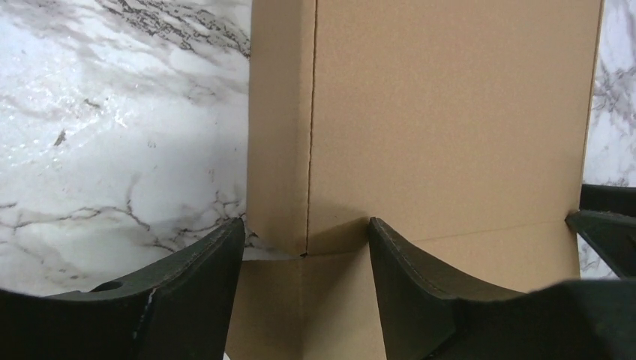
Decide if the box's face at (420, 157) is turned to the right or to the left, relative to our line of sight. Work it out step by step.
Normal (right, down, forward): x=0.50, y=0.06, z=-0.87
Result: Right

